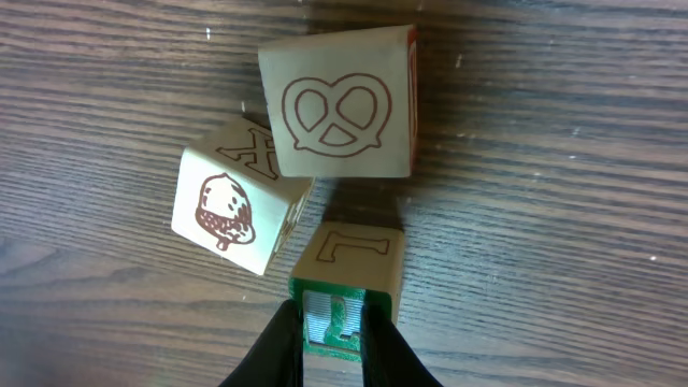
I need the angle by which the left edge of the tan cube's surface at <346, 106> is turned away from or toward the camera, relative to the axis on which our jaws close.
Away by 13°.
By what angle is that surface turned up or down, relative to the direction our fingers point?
Down by 2°.
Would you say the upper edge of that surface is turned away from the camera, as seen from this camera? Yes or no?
No.
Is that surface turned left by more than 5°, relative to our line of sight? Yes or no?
Yes.
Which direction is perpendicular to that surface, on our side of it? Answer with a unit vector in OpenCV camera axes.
[-0.23, 0.44, -0.87]
